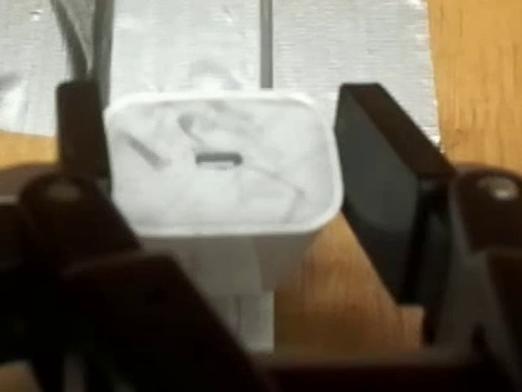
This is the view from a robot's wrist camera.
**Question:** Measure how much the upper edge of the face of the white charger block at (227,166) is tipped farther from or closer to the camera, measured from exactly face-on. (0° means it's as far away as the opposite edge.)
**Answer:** farther from the camera by 22°

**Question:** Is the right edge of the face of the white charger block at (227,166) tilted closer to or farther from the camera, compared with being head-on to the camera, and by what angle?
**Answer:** farther from the camera by 5°

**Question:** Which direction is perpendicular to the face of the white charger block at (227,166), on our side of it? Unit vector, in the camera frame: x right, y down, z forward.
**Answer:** (0.11, -0.35, -0.93)

